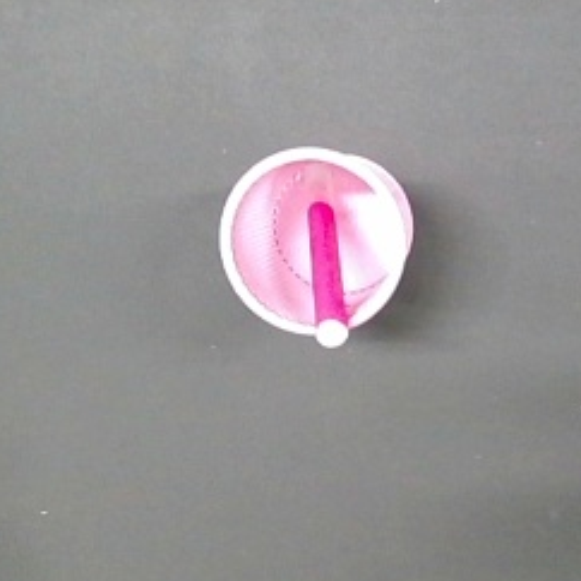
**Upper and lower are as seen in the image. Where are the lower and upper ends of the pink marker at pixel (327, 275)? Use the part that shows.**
(334, 347) and (319, 202)

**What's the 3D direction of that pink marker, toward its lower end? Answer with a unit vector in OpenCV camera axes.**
x=0.03, y=0.67, z=-0.74

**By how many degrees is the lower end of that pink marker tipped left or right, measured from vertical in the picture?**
6 degrees right

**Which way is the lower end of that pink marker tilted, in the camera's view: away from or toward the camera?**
Toward

